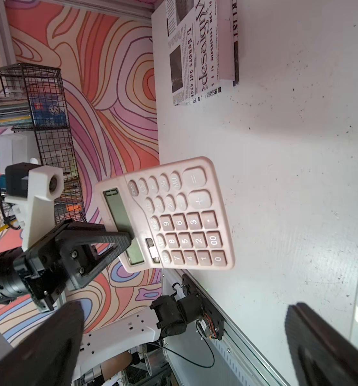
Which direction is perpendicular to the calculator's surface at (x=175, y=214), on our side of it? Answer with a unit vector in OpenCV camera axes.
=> (-0.40, 0.35, -0.84)
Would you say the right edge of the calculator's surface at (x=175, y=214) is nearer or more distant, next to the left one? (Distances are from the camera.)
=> nearer
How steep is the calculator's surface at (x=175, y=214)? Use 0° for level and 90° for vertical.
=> 38°
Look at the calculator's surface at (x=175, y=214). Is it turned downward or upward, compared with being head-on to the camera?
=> downward
